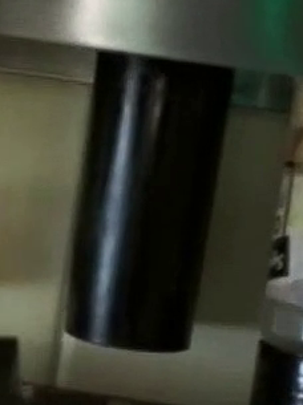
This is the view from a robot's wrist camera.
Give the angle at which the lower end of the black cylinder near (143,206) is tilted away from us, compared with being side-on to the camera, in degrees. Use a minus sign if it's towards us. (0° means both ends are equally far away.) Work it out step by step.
Ends: lower (124,350); upper (163,58)
Axis, upper to lower (right, down, forward): (-0.13, 0.99, 0.05)
Result: 3
